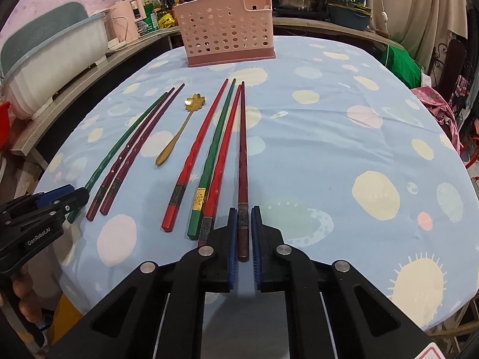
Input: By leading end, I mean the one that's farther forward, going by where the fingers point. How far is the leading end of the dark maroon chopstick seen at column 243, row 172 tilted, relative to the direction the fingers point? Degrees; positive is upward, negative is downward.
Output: 35
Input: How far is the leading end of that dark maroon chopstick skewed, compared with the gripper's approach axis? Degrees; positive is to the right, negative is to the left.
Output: -1
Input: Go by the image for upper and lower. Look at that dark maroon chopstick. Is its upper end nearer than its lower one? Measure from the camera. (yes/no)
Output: no
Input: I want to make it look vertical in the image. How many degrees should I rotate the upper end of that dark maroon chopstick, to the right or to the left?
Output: 0 deg
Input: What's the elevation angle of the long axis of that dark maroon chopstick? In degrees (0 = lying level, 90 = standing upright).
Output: 0 deg
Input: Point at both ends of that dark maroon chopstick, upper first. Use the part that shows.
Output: column 243, row 81 and column 243, row 262
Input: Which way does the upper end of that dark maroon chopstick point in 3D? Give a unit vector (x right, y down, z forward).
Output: [0.01, -0.81, 0.59]
